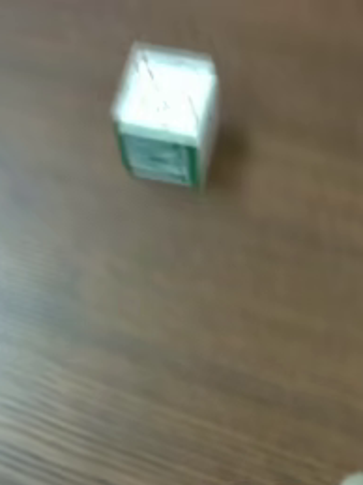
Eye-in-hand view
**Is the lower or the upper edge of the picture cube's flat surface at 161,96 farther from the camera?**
The upper edge

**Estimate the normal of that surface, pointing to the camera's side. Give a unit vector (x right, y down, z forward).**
(-0.04, -0.40, -0.92)

